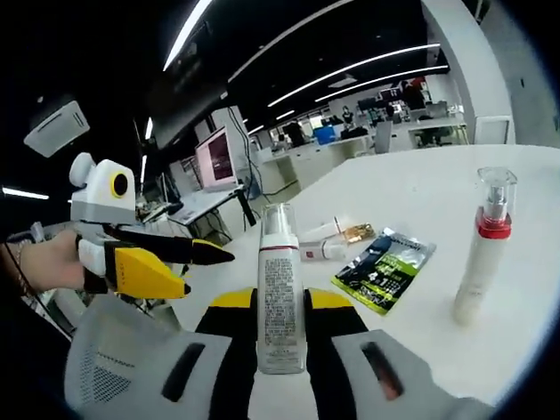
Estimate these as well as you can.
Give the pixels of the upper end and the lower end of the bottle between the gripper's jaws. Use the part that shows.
x=276, y=204 and x=282, y=373

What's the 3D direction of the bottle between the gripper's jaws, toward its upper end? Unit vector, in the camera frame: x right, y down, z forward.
x=-0.03, y=-0.78, z=0.63

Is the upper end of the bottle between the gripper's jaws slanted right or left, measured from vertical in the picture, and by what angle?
left by 2 deg

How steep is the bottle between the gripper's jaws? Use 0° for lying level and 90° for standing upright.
30 deg

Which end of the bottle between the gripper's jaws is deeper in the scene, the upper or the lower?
the upper end

